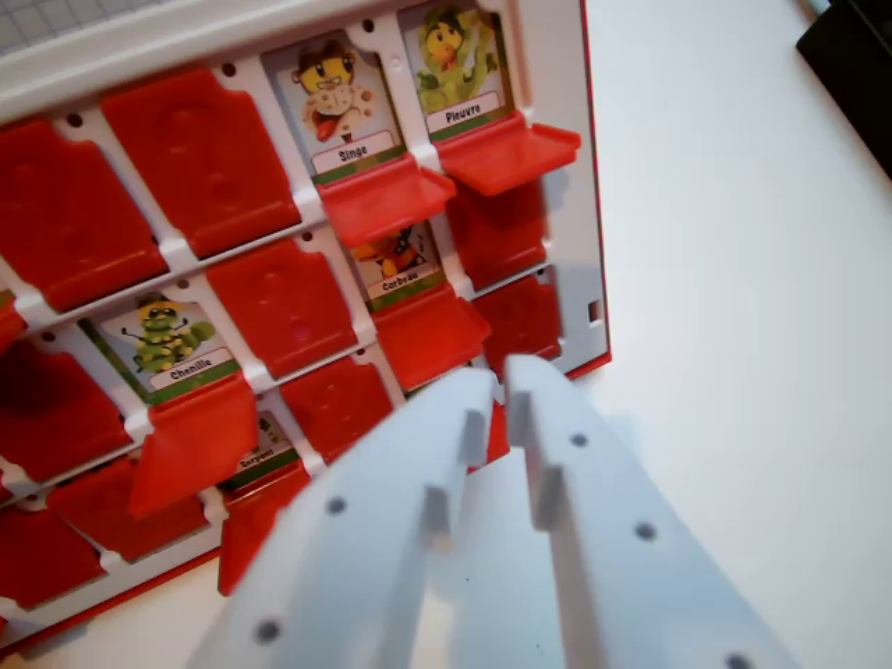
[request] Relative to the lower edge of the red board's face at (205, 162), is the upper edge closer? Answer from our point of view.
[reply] Yep
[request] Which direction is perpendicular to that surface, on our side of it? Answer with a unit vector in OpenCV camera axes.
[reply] (0.37, 0.47, -0.80)
